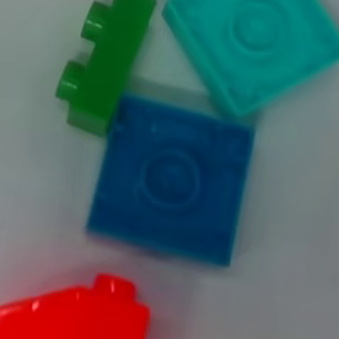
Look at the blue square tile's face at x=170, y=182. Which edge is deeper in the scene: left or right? the right edge
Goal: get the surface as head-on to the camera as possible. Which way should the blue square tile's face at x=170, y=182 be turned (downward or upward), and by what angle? turn it downward by 10 degrees
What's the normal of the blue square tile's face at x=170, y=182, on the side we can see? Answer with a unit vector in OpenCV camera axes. (0.20, -0.19, -0.96)
